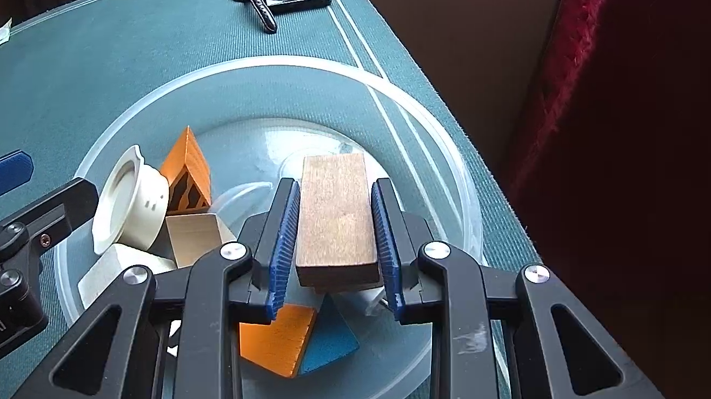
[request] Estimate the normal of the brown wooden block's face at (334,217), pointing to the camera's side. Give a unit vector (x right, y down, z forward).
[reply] [0.02, -0.46, -0.89]
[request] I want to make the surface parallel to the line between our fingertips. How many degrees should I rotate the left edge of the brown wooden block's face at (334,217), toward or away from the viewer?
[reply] turn it 1° toward the viewer
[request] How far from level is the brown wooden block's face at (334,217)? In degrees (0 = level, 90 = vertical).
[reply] 3°
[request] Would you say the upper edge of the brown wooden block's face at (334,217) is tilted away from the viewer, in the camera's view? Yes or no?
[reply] yes
